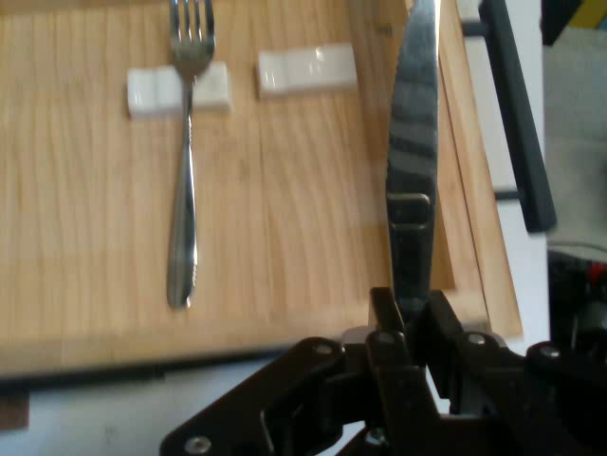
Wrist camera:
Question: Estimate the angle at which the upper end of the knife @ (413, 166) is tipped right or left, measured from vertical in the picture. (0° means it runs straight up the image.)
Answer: 1° right.

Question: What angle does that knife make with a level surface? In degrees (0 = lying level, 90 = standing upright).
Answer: 26°.

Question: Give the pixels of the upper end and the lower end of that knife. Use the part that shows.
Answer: (416, 0) and (411, 320)

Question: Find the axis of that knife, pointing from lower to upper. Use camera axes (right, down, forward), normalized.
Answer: (-0.02, -0.98, -0.21)

